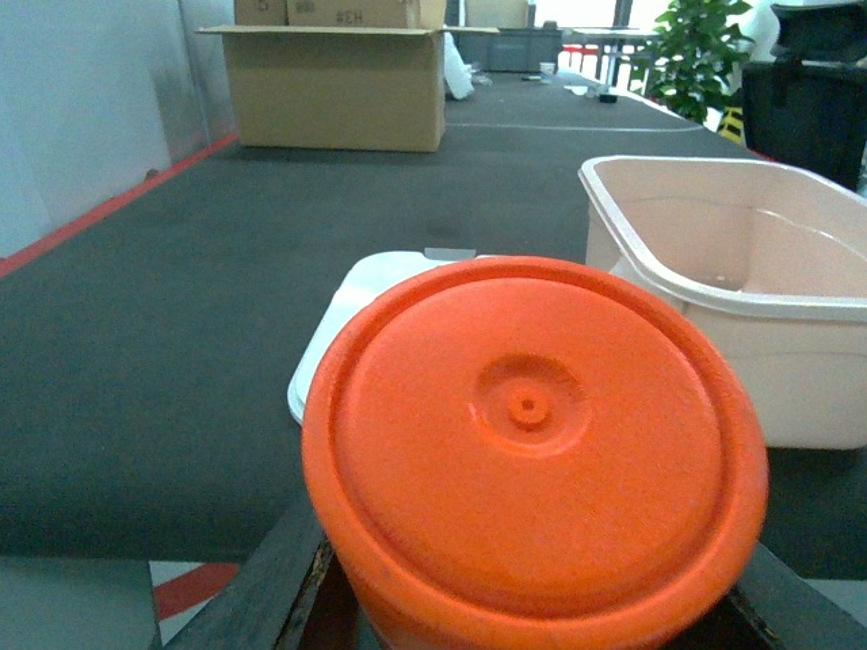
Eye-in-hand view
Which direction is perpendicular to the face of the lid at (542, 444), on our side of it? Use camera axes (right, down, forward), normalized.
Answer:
(-0.01, -0.30, -0.95)
